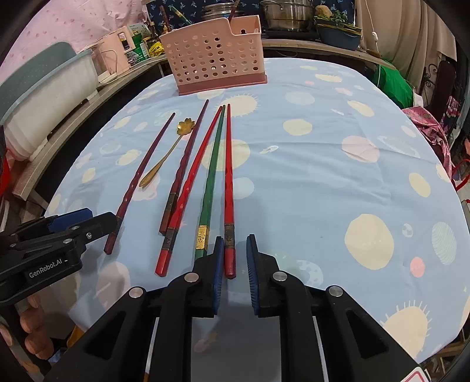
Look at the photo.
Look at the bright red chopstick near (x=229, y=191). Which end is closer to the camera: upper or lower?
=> the lower end
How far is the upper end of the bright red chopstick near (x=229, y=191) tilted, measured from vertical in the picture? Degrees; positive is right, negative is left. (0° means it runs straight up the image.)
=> -1
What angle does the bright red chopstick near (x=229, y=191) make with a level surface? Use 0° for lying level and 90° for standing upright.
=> 1°
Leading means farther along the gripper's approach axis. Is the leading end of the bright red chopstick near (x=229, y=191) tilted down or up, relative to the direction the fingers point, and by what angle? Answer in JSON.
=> {"direction": "up", "degrees": 39}
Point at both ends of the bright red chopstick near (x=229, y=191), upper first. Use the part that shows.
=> (x=228, y=103) and (x=230, y=278)
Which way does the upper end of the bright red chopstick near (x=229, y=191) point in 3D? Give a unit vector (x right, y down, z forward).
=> [-0.03, -0.78, 0.62]
